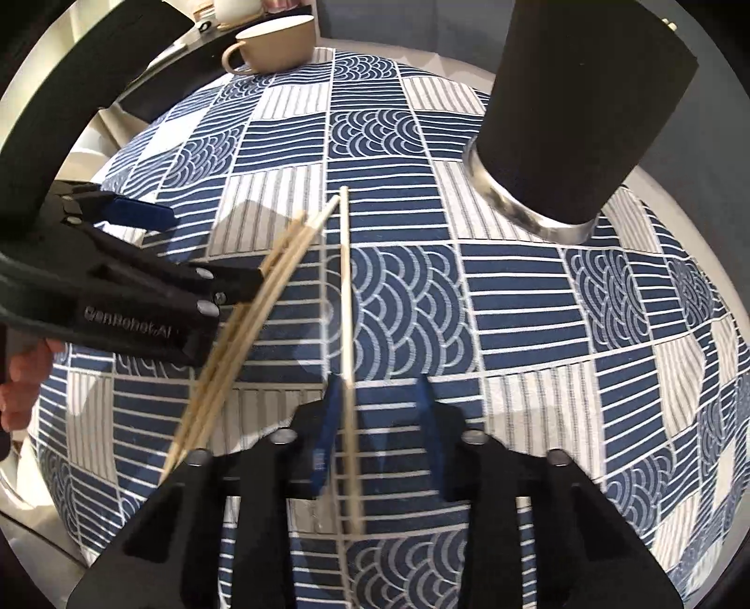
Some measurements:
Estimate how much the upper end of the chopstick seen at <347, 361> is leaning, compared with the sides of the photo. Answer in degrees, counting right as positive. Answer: -2
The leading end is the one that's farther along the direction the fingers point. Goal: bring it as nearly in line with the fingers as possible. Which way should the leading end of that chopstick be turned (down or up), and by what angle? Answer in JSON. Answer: {"turn": "down", "degrees": 55}
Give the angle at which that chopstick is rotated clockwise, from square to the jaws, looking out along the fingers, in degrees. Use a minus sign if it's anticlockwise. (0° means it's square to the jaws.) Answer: -4
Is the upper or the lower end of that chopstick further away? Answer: Upper.
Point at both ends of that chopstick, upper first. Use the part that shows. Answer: <345, 186> and <356, 534>
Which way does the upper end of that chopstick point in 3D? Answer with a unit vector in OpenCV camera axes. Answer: [-0.05, -0.93, 0.37]
